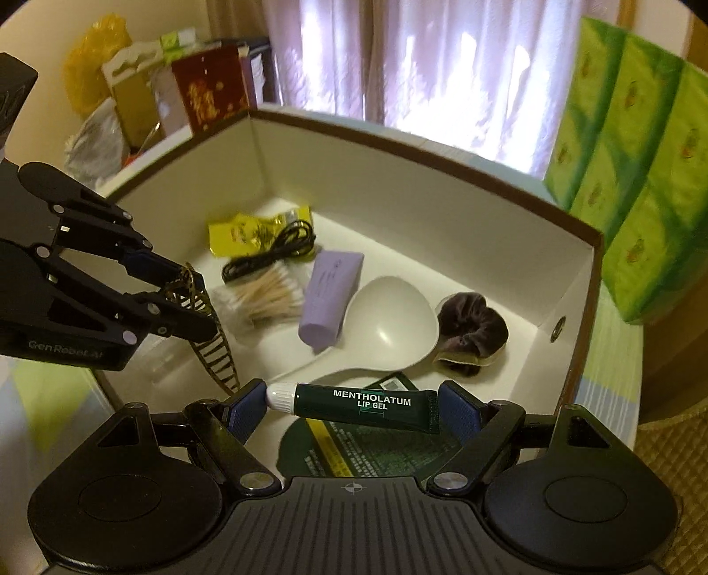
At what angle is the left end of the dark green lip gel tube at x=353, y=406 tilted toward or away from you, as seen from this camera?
3° toward
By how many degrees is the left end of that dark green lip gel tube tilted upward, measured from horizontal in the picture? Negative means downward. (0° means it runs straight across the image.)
6
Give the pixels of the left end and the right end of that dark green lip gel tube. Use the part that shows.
x=266, y=394 and x=440, y=414
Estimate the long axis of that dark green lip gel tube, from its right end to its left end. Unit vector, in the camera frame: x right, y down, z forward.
x=-0.99, y=-0.13, z=-0.01
